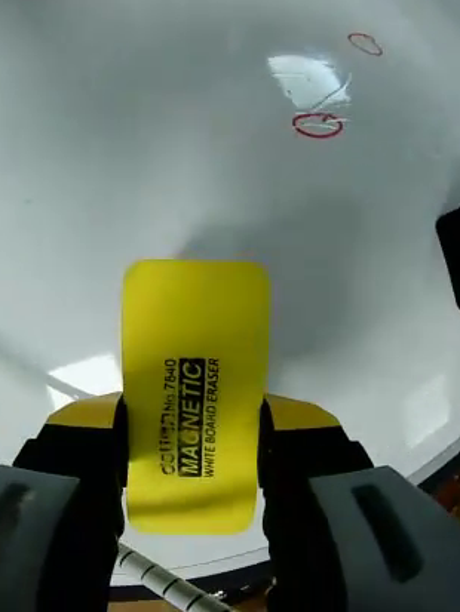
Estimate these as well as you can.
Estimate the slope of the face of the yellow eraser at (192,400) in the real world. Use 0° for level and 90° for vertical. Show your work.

Normal (right, down, forward): [0.13, -0.01, -0.99]
Up: [0.13, 0.03, -0.99]
Result: 3 degrees

